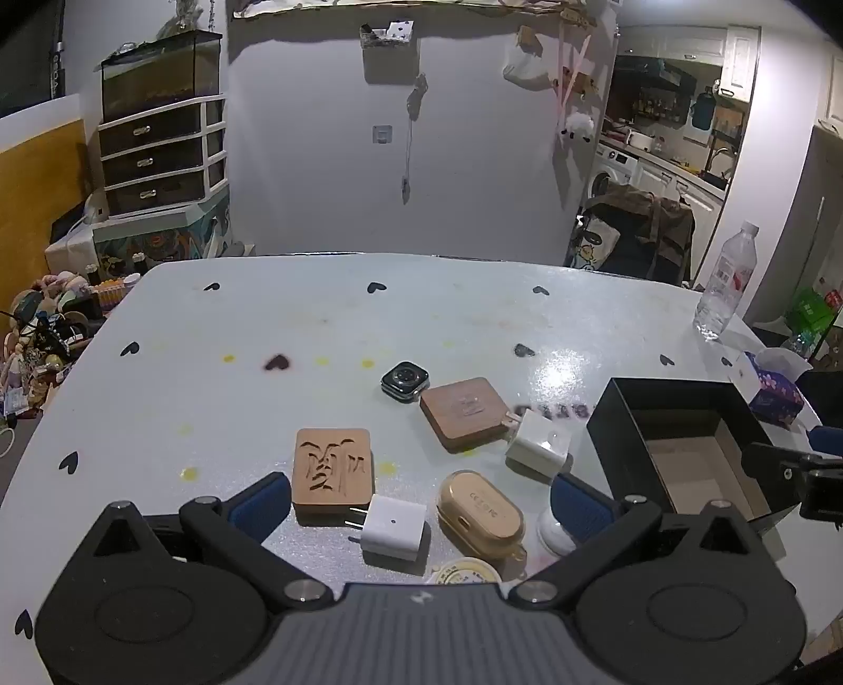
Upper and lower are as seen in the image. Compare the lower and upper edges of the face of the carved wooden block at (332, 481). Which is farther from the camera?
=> The upper edge
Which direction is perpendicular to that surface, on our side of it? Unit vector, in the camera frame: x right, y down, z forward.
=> x=0.09, y=-0.79, z=-0.61
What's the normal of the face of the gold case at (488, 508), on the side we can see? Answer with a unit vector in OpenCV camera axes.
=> x=0.08, y=-0.78, z=-0.62
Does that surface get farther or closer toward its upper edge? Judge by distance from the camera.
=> Farther
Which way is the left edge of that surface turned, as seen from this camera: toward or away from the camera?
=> Toward the camera
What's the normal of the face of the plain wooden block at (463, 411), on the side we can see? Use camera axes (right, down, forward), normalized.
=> x=0.09, y=-0.78, z=-0.62
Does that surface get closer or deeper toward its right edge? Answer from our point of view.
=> Deeper
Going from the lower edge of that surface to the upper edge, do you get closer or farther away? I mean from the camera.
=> Farther away
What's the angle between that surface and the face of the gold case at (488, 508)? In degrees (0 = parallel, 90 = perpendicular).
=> 1°
